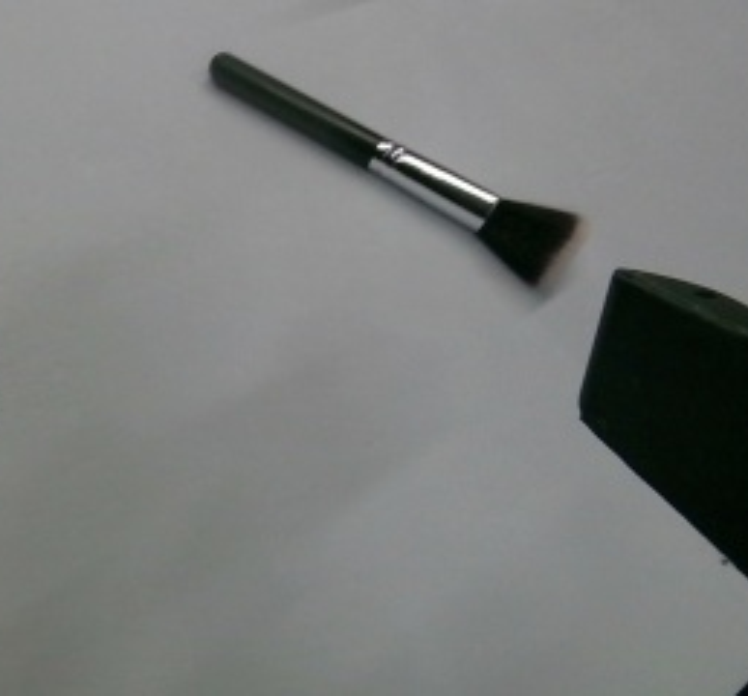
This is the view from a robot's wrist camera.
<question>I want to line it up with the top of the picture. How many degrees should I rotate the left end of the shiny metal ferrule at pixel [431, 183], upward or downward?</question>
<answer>Turn it 28 degrees downward</answer>
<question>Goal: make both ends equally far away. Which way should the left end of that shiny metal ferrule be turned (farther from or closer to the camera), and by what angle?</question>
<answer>Turn it 6 degrees closer to the camera</answer>
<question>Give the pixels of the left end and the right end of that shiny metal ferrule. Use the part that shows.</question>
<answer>[374, 152] and [489, 214]</answer>
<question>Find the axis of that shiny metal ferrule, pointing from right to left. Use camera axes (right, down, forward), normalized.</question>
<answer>[-0.85, -0.53, 0.05]</answer>
